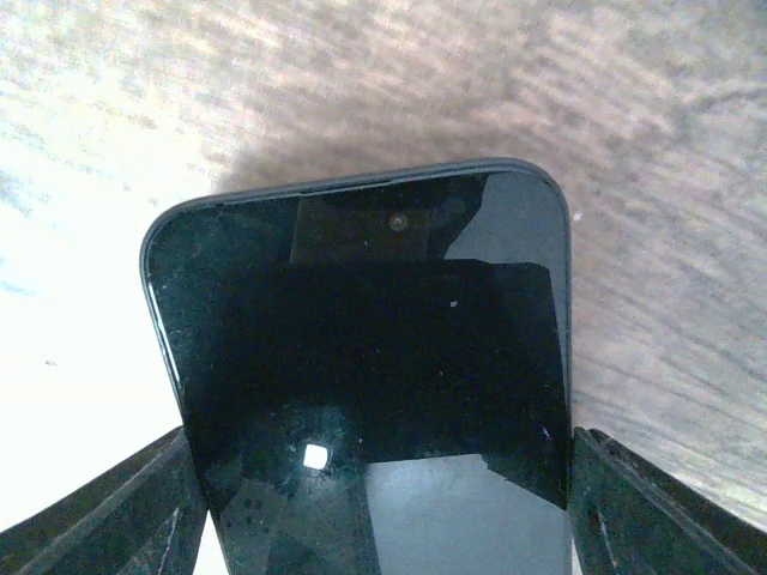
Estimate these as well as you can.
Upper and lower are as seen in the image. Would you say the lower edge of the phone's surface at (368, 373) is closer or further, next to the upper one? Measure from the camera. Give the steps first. Normal (right, down, forward): [0.03, 0.23, -0.97]
Result: Further
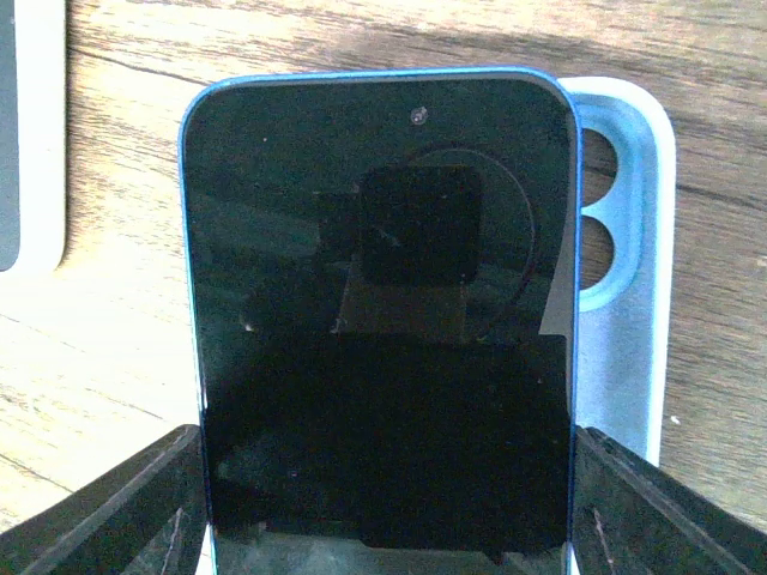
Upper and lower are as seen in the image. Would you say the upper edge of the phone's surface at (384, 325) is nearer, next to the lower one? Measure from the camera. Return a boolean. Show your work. Normal (right, down, forward): [-0.07, 0.09, -0.99]
Result: True
